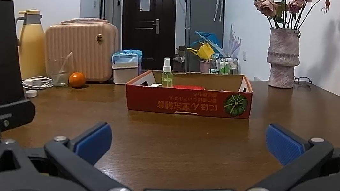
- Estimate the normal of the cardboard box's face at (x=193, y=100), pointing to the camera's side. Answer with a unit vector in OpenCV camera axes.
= x=-0.21, y=0.32, z=-0.92
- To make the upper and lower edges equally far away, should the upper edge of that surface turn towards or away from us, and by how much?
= turn it 20° away from us
